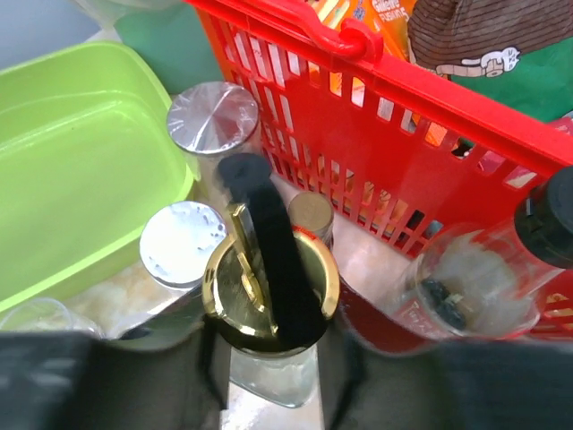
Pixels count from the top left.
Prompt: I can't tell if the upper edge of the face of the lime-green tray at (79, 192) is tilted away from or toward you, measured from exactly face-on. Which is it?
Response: Away from me

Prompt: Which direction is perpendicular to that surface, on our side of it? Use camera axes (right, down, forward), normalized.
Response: x=-0.06, y=-0.43, z=-0.90

